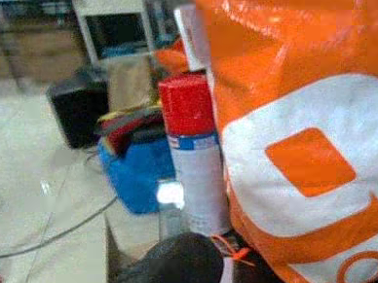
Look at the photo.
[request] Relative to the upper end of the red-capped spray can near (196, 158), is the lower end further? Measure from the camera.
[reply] yes
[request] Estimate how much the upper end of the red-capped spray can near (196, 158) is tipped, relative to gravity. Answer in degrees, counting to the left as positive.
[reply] 0
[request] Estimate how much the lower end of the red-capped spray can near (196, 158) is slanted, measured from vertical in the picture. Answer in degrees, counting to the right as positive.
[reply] 10
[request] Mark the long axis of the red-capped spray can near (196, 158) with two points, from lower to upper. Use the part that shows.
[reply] (209, 236) and (181, 74)
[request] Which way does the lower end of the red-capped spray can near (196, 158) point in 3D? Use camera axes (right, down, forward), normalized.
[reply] (0.14, 0.93, 0.33)
